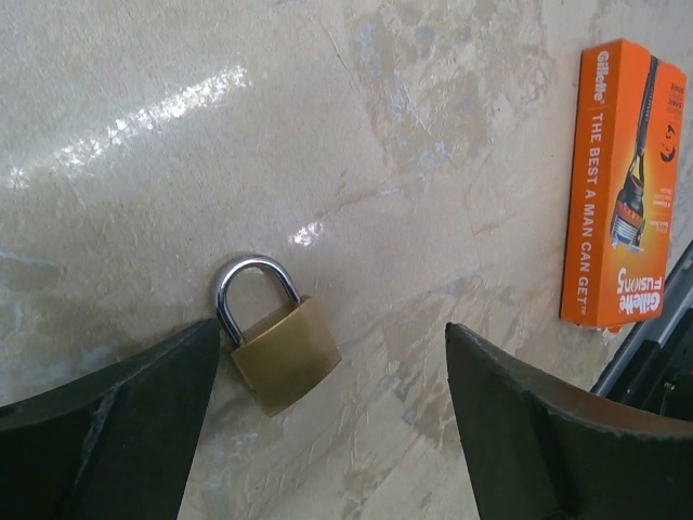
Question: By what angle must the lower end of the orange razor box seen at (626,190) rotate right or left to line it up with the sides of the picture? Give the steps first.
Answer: Ends: lower (613,329); upper (640,35)
Result: Turn it 5° right

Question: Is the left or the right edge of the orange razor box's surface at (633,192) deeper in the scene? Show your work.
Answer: Normal (right, down, forward): [0.54, 0.11, -0.83]
Result: Right

